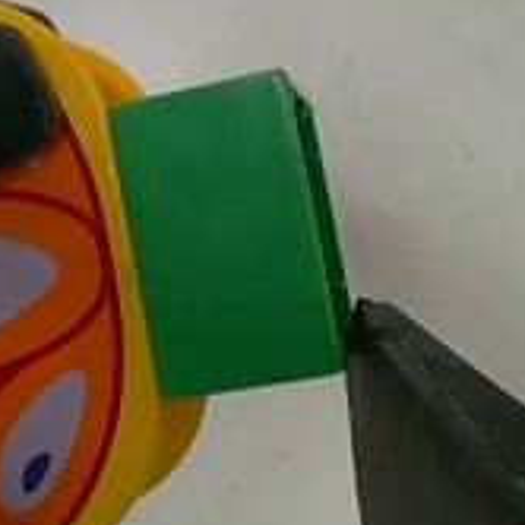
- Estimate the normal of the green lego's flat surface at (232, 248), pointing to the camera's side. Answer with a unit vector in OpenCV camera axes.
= x=-0.09, y=0.07, z=-0.99
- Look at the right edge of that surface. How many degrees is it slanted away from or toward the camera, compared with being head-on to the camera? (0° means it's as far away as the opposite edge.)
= 7 degrees toward.
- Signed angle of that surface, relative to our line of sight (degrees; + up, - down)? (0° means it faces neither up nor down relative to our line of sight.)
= -3
